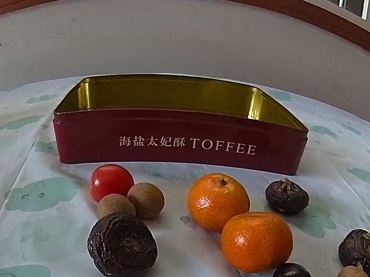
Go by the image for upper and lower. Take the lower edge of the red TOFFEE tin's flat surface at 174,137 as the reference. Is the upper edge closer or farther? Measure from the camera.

closer

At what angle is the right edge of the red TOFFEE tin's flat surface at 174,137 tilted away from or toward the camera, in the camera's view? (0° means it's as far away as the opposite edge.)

4 degrees away from the camera

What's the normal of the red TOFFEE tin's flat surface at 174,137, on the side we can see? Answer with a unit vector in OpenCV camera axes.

[0.09, 0.36, -0.93]

